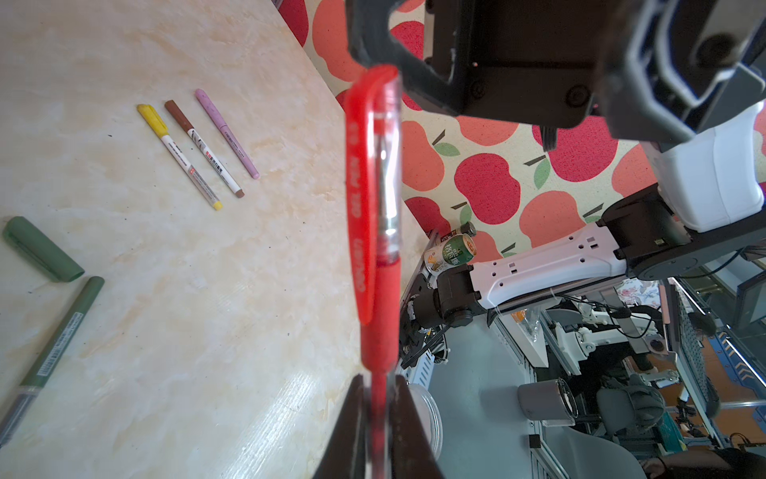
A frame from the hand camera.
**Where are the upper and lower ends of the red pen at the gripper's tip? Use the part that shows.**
<370, 65> and <382, 478>

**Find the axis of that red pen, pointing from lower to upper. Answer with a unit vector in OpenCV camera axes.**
x=-0.02, y=-0.92, z=-0.39

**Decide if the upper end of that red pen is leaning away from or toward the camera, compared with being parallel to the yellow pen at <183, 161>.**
toward

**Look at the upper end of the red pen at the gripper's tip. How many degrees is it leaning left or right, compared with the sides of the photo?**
left by 2 degrees

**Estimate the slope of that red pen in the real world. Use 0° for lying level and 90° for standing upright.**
36 degrees

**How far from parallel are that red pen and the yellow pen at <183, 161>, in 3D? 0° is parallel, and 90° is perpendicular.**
36 degrees

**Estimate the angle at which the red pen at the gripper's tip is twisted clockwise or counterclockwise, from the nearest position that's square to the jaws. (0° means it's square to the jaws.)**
counterclockwise by 2 degrees

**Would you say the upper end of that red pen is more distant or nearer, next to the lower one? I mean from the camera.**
nearer

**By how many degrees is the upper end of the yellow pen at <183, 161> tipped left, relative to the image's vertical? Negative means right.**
37

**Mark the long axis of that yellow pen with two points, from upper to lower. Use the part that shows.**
<140, 104> and <219, 209>

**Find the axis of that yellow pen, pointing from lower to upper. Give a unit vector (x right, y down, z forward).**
x=-0.57, y=-0.80, z=-0.17

